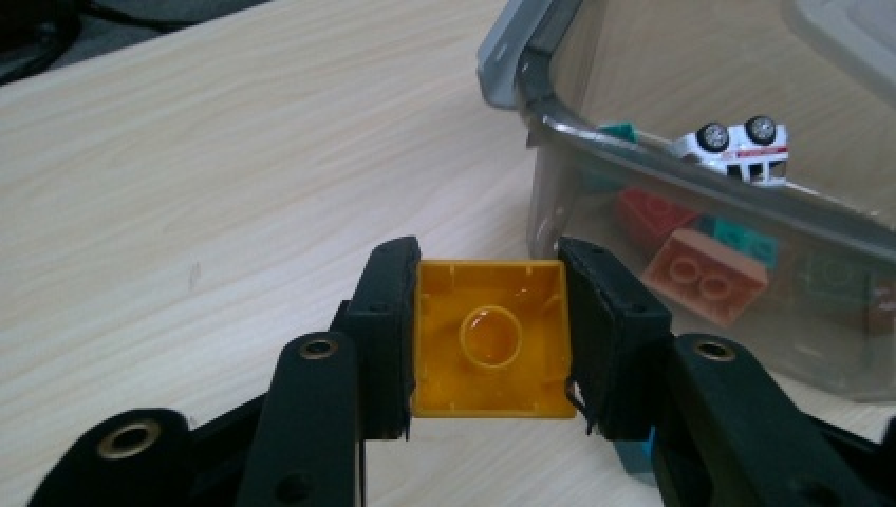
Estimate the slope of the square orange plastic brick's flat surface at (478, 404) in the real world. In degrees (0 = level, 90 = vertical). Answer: 6°
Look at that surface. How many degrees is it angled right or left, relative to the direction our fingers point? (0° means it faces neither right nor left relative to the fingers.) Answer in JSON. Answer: {"direction": "right", "degrees": 5}
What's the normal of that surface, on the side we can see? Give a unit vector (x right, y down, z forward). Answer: (0.06, -0.39, -0.92)
